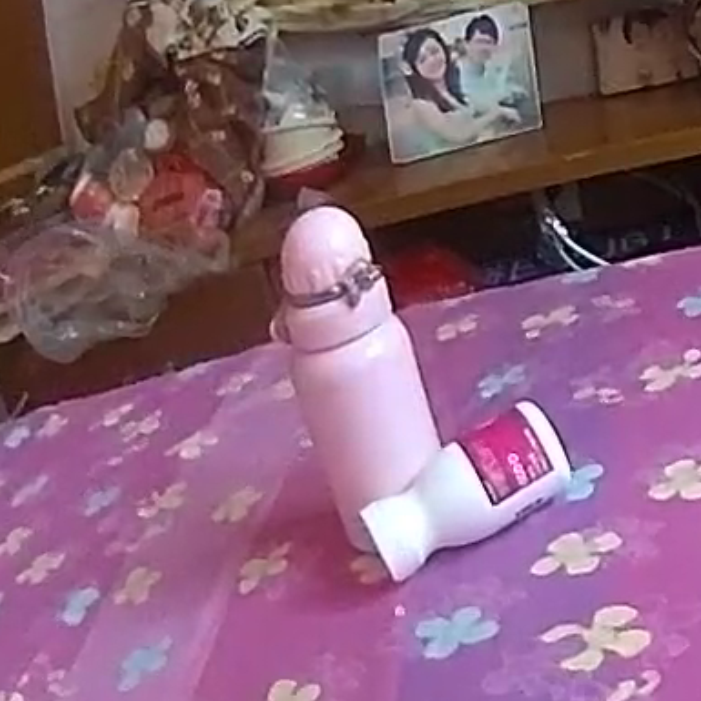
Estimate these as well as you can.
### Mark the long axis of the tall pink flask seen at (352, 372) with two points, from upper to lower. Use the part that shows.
(314, 206) and (402, 534)

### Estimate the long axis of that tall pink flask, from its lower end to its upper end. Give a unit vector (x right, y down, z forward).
x=-0.29, y=-0.94, z=-0.16

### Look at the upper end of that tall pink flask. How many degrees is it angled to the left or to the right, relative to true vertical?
2 deg to the right.

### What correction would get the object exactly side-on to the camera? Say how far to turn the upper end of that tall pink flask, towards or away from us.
Turn it 11 deg away from us.

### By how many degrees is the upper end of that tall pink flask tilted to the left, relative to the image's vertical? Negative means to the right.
15

